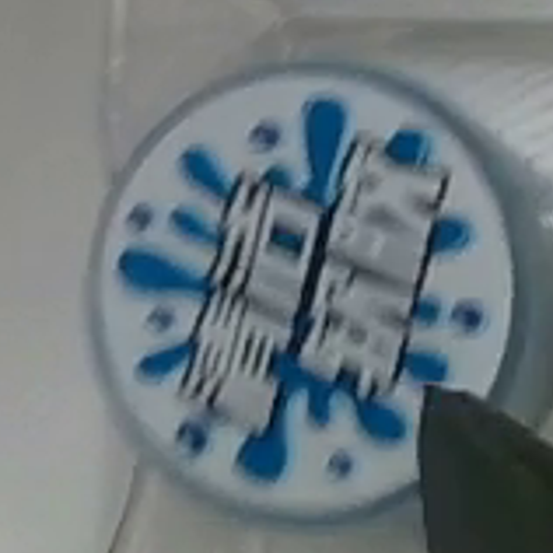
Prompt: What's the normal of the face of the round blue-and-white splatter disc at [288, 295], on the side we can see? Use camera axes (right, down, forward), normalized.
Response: x=-0.33, y=-0.06, z=-0.94

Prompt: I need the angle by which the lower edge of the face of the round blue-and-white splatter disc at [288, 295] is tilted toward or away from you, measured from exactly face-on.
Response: toward by 3 degrees

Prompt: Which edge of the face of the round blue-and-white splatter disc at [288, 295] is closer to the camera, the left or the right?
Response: right

